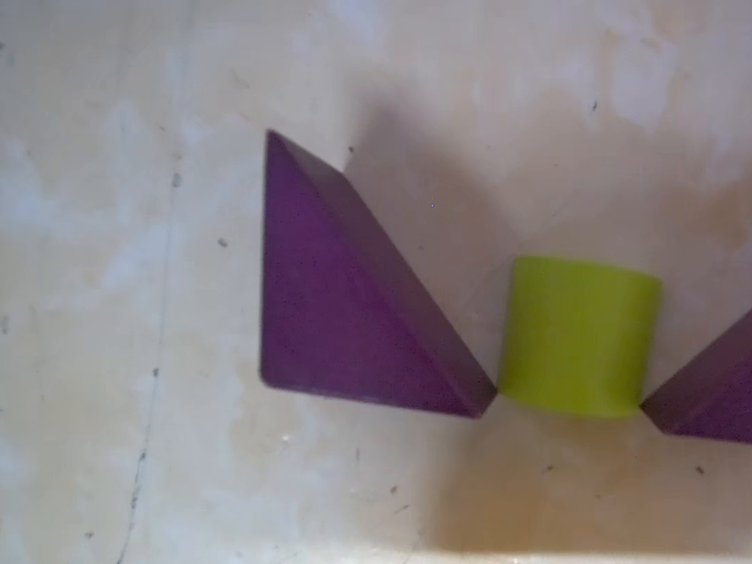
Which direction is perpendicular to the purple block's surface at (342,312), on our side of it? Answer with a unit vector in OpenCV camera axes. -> (-0.33, -0.06, -0.94)
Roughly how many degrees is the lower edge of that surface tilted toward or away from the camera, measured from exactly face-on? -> 0 degrees
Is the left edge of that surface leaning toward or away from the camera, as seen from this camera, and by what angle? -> away by 23 degrees
